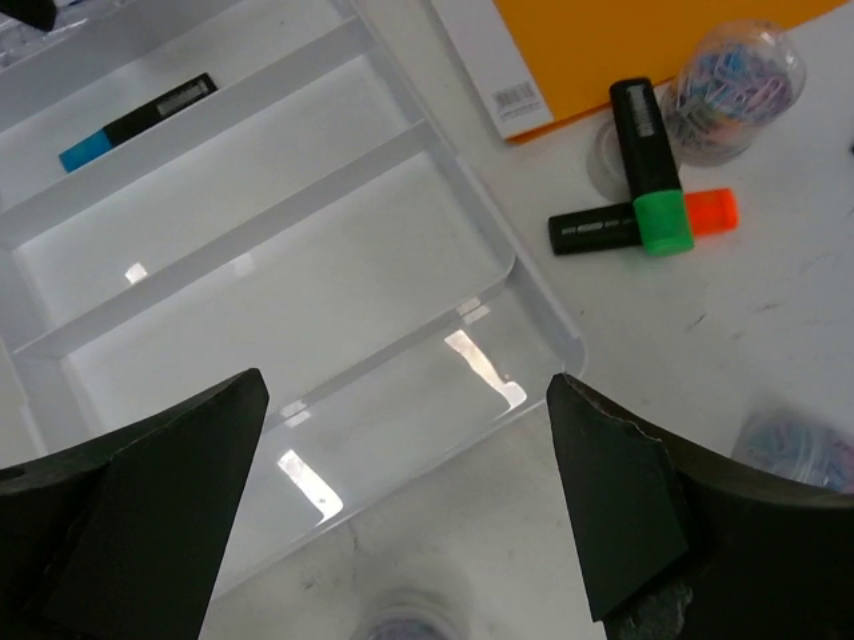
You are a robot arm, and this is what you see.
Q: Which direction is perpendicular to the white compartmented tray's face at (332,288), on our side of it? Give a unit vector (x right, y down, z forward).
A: (-0.05, -0.18, -0.98)
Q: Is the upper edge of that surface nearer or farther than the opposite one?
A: Farther
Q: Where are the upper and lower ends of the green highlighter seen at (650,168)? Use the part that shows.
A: (628,77) and (670,254)
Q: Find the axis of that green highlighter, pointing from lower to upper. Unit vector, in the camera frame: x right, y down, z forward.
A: (-0.12, -0.97, 0.23)
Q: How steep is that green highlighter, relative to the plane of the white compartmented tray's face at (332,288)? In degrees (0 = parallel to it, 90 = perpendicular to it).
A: 2 degrees
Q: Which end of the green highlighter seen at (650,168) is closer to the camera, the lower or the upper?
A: Lower
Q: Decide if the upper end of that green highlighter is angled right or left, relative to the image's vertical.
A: Left
